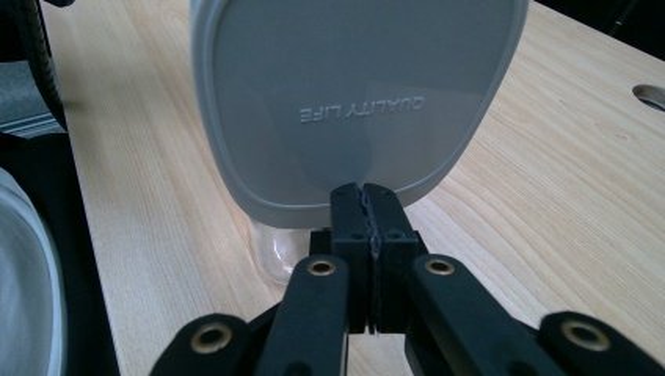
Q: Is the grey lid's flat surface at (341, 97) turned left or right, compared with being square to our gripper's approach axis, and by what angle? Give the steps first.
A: Normal (right, down, forward): [0.32, 0.66, -0.68]
Fingers: [-0.01, -0.30, 0.96]
Result: 20° right
